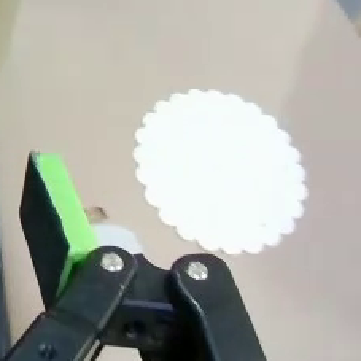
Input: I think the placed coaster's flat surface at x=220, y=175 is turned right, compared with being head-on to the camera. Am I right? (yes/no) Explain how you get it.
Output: Normal (right, down, forward): [0.35, -0.54, -0.77]
Result: Yes.
